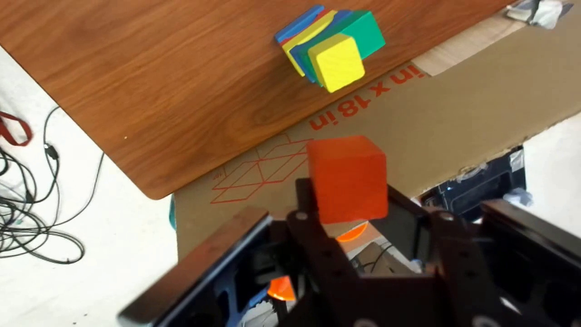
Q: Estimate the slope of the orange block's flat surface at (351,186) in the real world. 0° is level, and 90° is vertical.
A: 20°
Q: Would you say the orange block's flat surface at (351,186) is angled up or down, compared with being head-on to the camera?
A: Down
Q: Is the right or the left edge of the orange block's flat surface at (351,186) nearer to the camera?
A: Left
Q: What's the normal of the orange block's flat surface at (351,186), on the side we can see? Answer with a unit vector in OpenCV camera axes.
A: [0.14, 0.19, -0.97]
